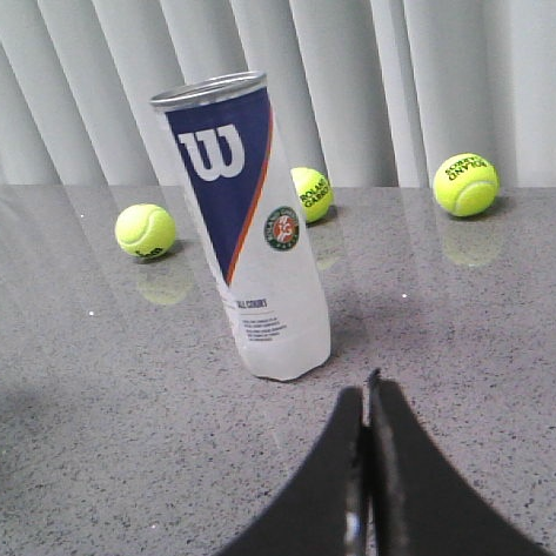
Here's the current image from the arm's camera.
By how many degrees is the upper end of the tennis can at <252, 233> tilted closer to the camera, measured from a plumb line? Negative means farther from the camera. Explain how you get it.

Ends: upper <206, 79>; lower <295, 377>
Axis, lower to upper (right, down, forward): [-0.24, -0.83, -0.50]
Up: [-0.24, -0.87, -0.42]
Result: 5

